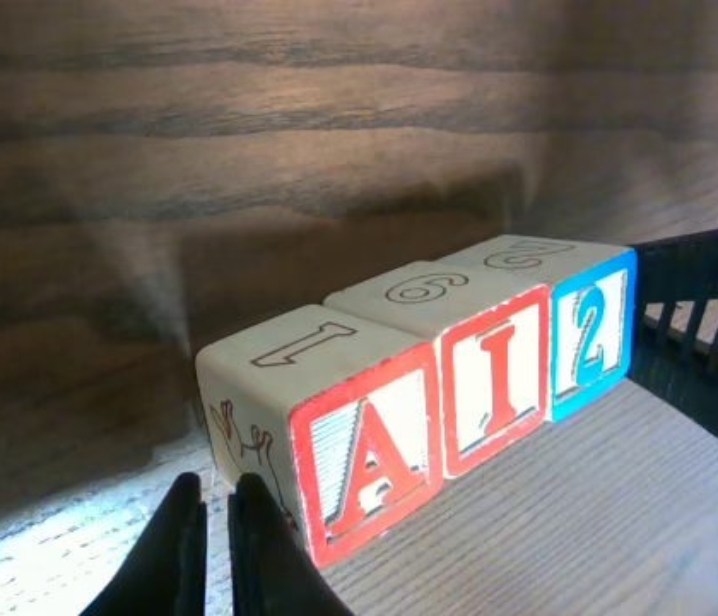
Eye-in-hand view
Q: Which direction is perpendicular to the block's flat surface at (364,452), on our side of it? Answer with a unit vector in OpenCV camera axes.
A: [0.67, 0.18, -0.72]
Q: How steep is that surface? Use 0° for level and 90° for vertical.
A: 2°
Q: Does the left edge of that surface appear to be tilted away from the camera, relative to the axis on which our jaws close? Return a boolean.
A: False
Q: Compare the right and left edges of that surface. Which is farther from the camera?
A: Right
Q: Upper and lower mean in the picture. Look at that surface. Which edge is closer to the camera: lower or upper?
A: Upper
